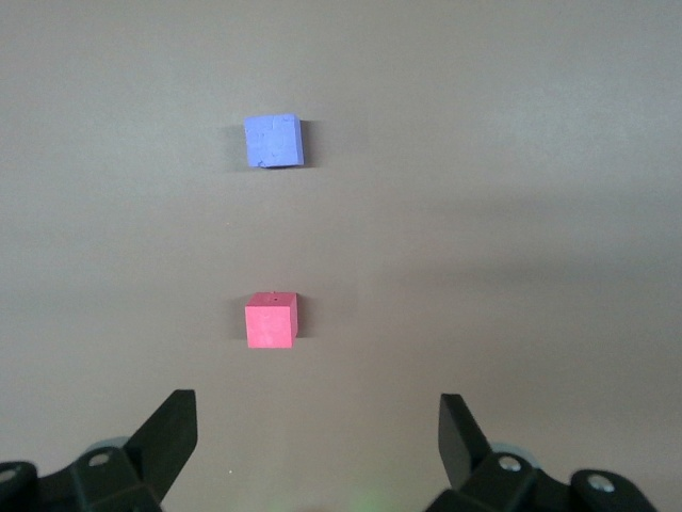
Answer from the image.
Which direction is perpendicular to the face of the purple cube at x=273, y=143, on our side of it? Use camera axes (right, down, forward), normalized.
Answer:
(-0.01, 0.22, -0.98)
